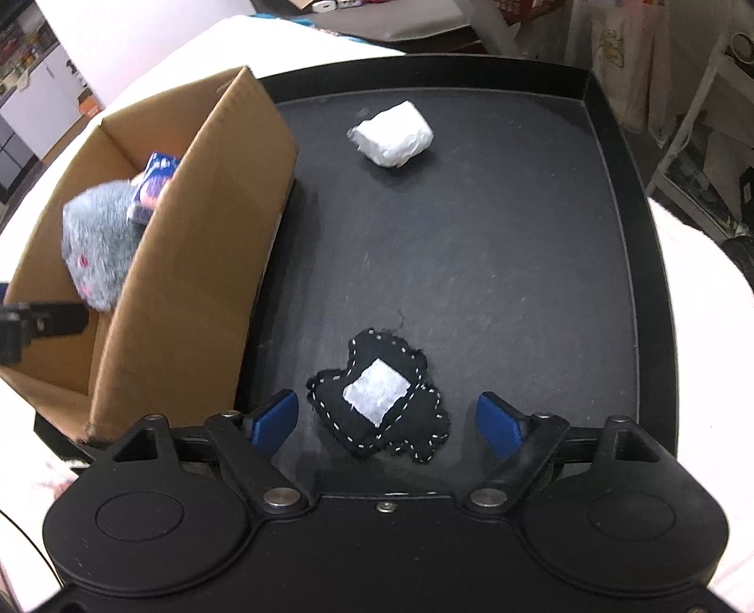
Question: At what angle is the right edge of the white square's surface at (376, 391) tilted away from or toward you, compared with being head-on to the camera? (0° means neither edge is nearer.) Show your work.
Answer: Normal (right, down, forward): [-0.05, -0.21, -0.98]
Result: 3° toward me

